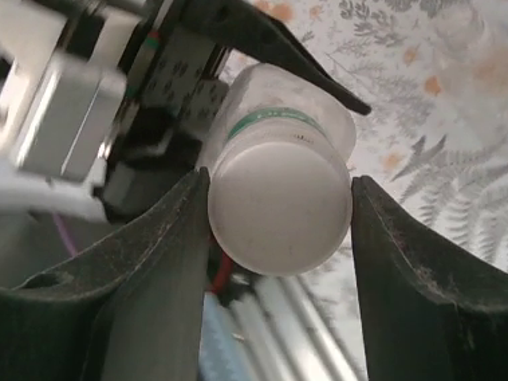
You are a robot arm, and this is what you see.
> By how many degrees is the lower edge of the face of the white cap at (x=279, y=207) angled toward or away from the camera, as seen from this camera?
away from the camera by 18 deg
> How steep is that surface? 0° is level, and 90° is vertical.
47 deg
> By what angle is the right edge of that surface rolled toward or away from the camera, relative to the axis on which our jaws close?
toward the camera by 1 deg
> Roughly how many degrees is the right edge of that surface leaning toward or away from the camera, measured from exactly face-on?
toward the camera by 3 deg
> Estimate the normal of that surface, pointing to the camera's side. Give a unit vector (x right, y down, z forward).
[-0.09, 0.28, -0.96]
